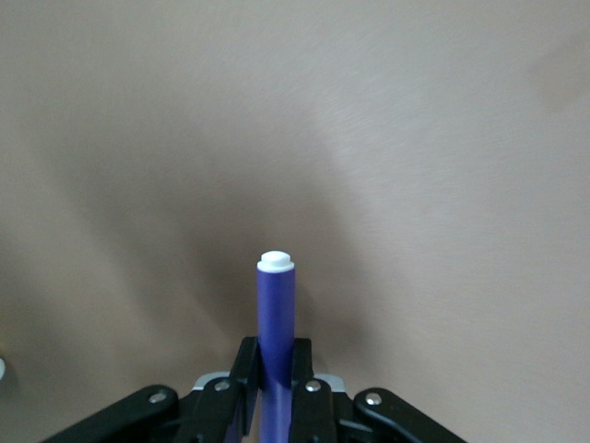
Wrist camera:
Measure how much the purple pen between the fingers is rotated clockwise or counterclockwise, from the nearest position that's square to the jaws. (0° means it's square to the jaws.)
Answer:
Clockwise by 3 deg.
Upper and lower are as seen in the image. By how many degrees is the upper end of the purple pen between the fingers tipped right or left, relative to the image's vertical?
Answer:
Right by 1 deg.
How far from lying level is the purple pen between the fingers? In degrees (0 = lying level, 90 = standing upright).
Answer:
3 deg.
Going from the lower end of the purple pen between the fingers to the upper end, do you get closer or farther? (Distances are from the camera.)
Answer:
Closer.
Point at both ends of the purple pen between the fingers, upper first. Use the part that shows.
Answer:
(278, 251) and (274, 442)
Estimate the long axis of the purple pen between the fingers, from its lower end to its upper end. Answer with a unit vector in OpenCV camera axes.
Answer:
[0.03, -1.00, -0.07]
